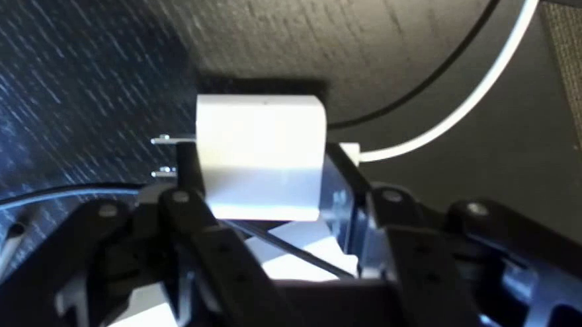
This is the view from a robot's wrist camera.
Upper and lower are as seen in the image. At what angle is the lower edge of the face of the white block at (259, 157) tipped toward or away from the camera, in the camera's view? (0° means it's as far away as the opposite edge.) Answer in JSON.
{"direction": "away", "degrees": 9}
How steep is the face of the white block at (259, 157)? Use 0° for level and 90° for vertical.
20°.
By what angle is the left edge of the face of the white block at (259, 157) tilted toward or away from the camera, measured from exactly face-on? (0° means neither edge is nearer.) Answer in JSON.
{"direction": "toward", "degrees": 7}
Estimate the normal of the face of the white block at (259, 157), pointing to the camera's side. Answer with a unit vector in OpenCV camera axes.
[0.19, 0.16, -0.97]
